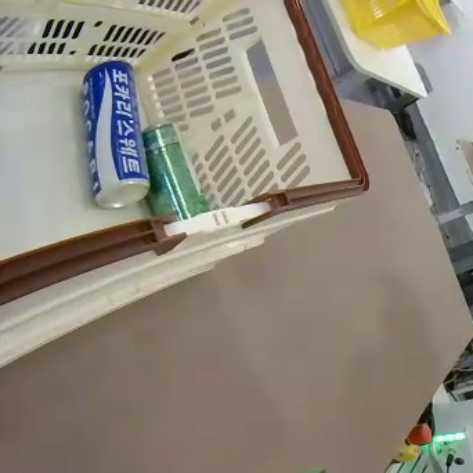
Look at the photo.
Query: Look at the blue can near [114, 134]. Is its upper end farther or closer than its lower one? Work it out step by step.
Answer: Ends: upper [109, 61]; lower [123, 207]
Axis, lower to upper (right, down, forward): (-0.24, -0.95, 0.21)
Result: farther
